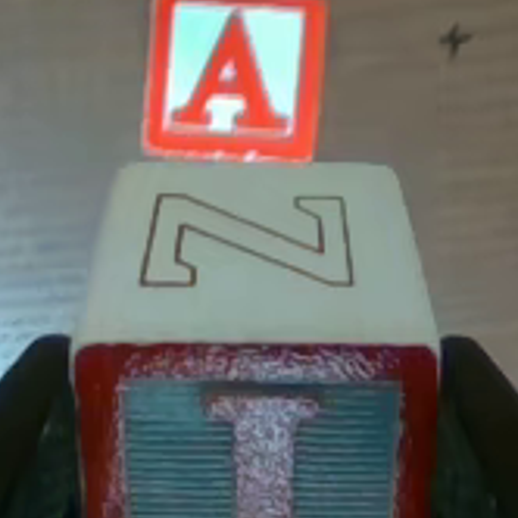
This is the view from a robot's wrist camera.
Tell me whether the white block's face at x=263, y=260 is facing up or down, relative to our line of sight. up
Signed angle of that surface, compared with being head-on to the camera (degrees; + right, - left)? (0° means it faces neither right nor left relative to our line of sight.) 4
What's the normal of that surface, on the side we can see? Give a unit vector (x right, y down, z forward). [0.03, -0.83, -0.56]
